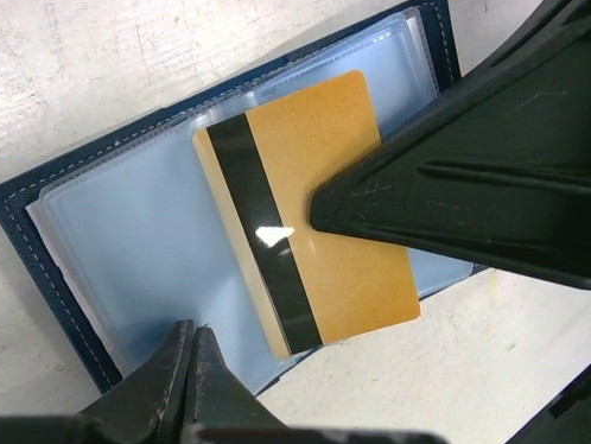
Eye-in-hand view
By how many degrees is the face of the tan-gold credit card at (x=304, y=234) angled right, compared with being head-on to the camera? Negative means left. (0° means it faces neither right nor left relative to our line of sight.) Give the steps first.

Normal (right, down, forward): x=0.14, y=0.17, z=-0.98
Result: 9

